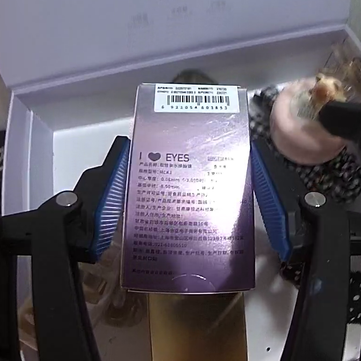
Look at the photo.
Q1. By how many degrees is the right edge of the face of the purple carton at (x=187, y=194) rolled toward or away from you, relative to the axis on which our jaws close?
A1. 3° away from me

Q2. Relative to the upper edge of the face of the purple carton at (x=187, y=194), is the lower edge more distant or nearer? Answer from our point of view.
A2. Nearer

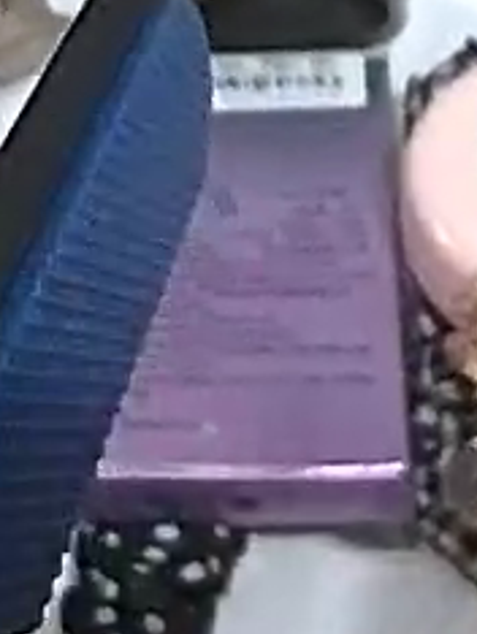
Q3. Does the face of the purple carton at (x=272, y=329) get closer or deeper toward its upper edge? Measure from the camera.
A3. Deeper

